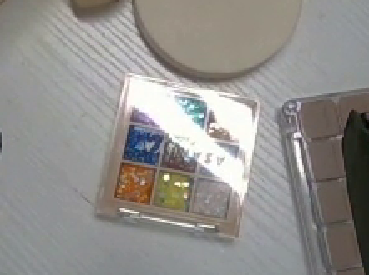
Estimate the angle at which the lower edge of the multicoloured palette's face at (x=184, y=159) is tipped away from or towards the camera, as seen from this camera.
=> 6 degrees towards the camera
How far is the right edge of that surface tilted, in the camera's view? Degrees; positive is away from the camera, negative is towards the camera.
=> 6
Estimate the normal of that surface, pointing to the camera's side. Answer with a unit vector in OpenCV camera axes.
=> [0.10, -0.14, -0.99]
